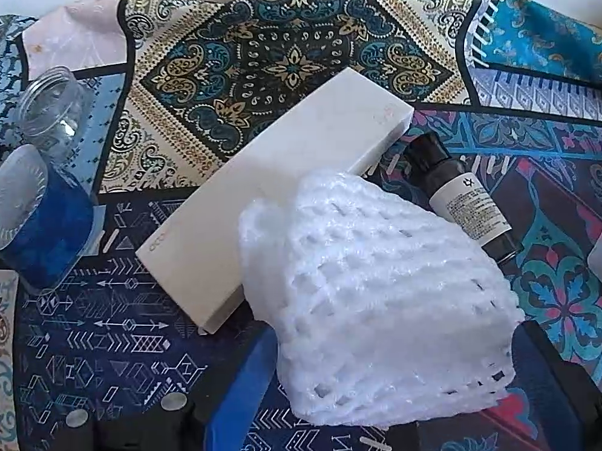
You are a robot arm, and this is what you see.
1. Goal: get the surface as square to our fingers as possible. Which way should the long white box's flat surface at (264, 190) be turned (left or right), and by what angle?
turn it left by 13 deg
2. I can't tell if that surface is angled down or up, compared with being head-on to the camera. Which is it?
up
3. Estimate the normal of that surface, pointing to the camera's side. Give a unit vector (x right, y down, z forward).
x=-0.03, y=-0.38, z=-0.92
